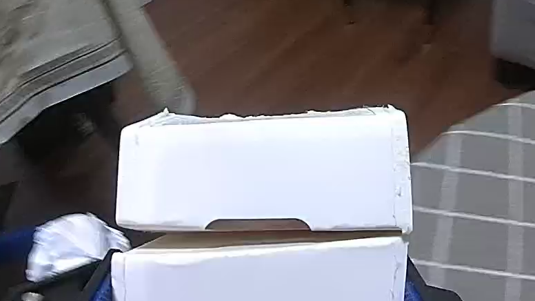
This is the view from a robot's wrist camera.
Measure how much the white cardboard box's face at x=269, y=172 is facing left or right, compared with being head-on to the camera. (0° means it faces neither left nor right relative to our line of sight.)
6° left

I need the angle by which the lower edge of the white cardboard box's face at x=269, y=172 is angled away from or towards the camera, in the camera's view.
6° towards

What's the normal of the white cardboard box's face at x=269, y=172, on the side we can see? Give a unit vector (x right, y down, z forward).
(-0.12, -0.16, -0.98)

